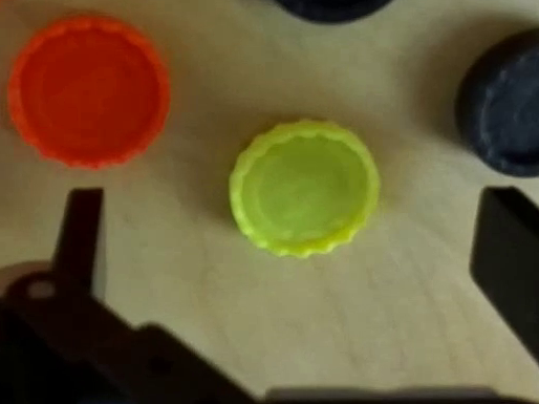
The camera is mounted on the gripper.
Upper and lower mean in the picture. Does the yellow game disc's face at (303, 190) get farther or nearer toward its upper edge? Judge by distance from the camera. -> Nearer.
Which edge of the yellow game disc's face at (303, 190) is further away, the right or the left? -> Right.
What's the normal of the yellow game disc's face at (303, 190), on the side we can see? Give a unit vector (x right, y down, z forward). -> (0.12, 0.50, -0.86)
